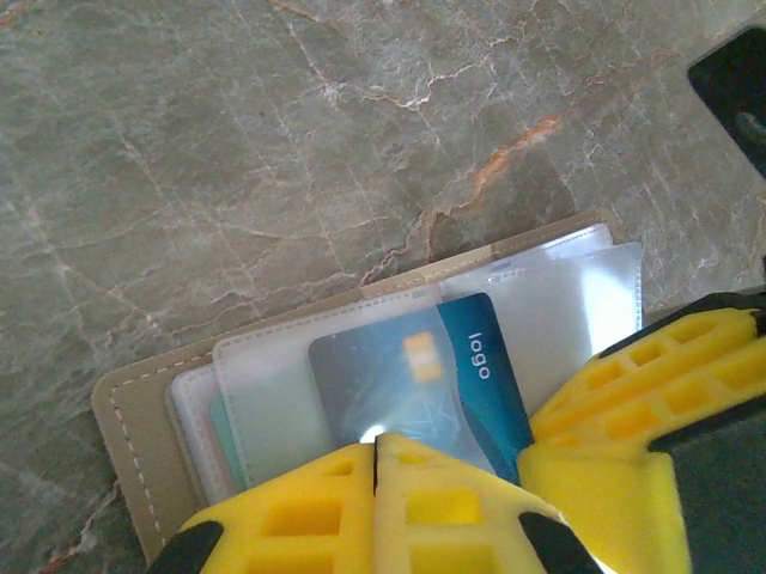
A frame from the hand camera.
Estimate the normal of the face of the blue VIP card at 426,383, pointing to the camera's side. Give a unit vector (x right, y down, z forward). (0.39, -0.20, -0.90)
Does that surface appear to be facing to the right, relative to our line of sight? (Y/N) Y
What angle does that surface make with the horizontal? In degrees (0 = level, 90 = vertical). 8°.
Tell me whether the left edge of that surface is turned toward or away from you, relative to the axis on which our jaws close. Toward.
